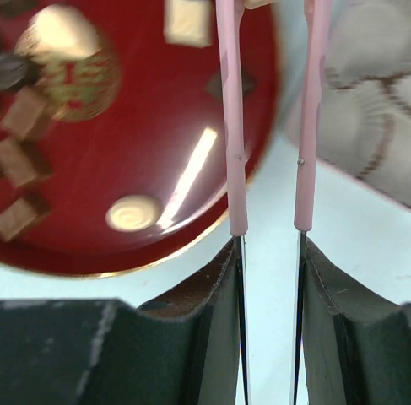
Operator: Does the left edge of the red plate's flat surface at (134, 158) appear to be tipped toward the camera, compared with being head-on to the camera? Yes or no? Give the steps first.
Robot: Normal (right, down, forward): (-0.15, 0.24, -0.96)
Result: no
